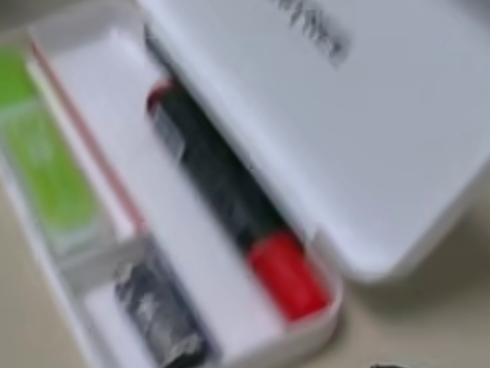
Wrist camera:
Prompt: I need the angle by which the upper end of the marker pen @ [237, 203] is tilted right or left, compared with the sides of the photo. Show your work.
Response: Ends: upper [158, 87]; lower [313, 315]
Result: Left by 34 deg

